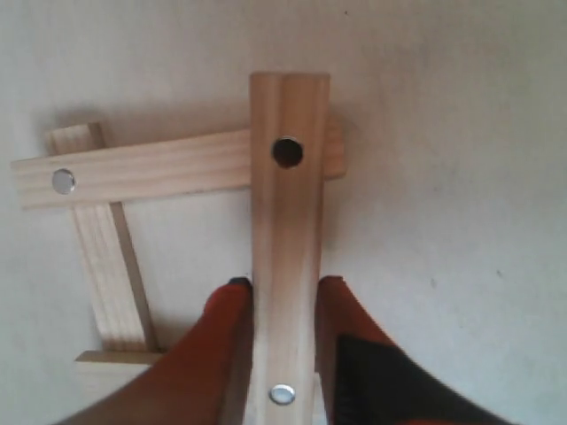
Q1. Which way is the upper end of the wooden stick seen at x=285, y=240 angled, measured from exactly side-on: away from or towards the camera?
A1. towards

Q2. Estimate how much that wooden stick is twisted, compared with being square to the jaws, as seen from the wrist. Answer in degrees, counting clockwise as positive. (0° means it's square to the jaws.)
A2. 0

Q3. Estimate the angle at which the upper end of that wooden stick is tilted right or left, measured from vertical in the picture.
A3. 0 degrees

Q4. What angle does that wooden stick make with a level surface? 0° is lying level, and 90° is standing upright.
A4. 3 degrees

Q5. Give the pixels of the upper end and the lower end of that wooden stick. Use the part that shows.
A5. x=286, y=74 and x=284, y=424

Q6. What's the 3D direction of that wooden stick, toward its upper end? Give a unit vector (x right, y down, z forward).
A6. x=0.00, y=-0.95, z=-0.32

